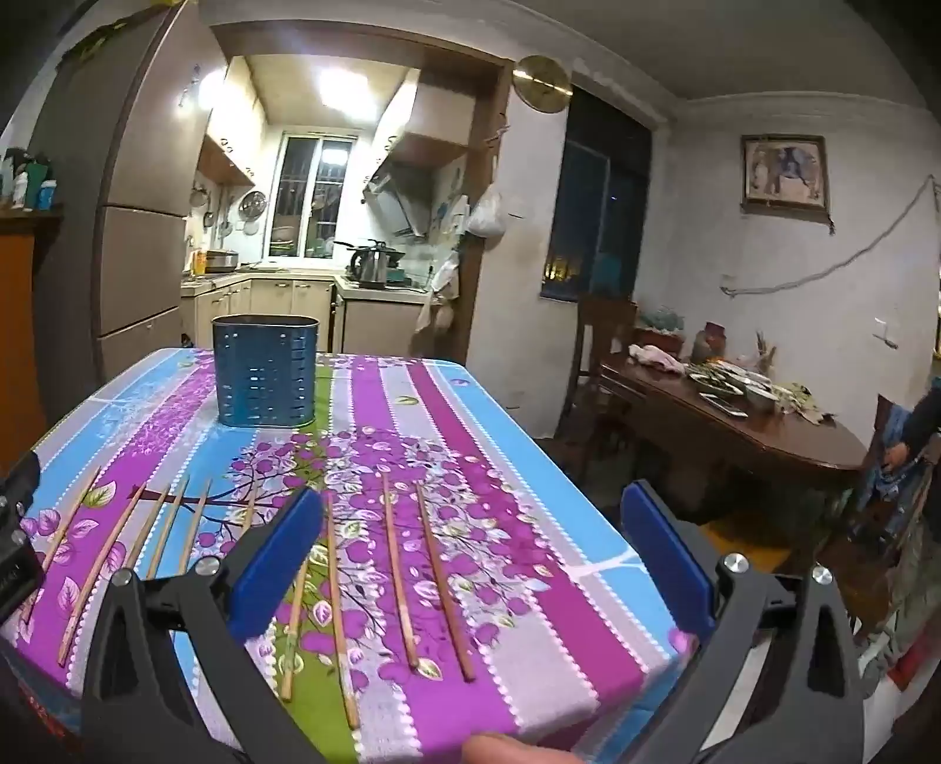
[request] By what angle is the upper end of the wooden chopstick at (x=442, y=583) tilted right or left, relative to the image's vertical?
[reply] 15° left
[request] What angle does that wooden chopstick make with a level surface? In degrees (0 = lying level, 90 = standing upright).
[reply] 0°
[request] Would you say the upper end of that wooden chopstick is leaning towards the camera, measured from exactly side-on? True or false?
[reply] false
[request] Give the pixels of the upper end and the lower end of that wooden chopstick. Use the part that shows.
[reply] (x=416, y=482) and (x=471, y=681)
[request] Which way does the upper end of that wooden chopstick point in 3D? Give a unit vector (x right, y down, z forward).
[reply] (-0.25, -0.34, 0.91)
